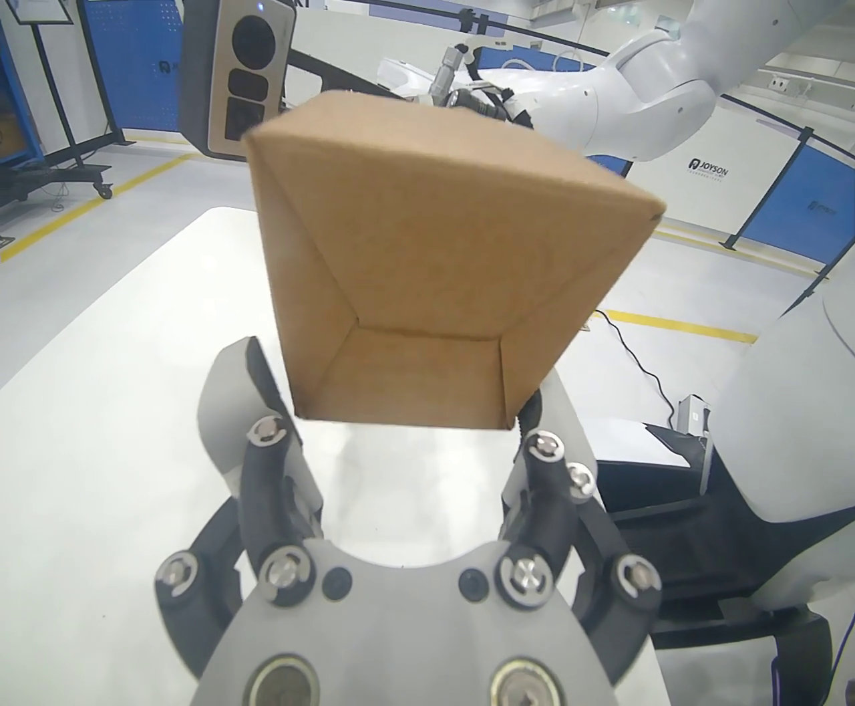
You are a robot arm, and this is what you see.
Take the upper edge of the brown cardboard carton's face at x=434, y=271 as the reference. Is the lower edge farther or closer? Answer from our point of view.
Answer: Farther
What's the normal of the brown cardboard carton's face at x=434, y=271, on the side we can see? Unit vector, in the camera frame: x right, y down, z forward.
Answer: x=0.07, y=0.72, z=-0.69
